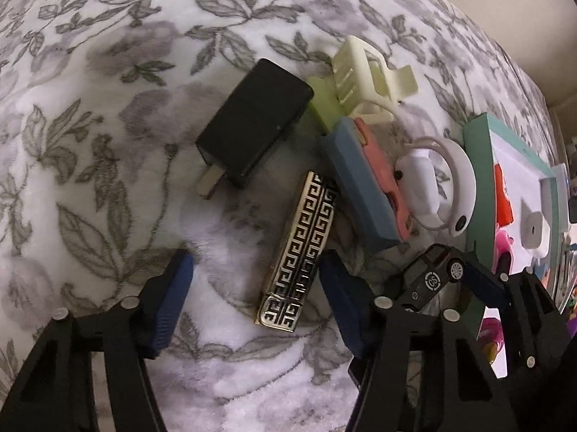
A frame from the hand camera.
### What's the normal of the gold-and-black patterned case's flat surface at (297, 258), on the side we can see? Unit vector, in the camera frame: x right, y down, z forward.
[0.27, -0.08, -0.96]

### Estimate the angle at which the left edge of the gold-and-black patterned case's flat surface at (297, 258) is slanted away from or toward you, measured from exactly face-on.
18 degrees toward

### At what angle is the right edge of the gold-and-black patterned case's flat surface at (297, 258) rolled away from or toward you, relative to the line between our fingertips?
7 degrees away

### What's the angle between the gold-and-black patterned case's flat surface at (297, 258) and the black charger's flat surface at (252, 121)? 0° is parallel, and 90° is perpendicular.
8 degrees

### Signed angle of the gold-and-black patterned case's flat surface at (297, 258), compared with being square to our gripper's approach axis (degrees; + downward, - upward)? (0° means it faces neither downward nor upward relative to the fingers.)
-26

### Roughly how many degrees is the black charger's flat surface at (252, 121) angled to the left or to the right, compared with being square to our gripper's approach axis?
2 degrees right

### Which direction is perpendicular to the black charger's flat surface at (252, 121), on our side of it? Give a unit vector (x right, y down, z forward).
[0.18, 0.03, -0.98]

